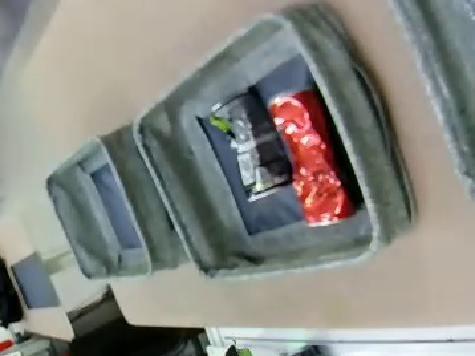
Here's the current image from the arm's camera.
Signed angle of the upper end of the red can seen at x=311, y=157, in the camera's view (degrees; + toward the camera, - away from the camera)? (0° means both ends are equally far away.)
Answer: 6
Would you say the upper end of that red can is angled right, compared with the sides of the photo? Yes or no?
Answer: no
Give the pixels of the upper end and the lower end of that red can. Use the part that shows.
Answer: x=289, y=91 and x=330, y=223
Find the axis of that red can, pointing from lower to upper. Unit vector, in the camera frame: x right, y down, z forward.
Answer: x=-0.31, y=-0.95, z=-0.10
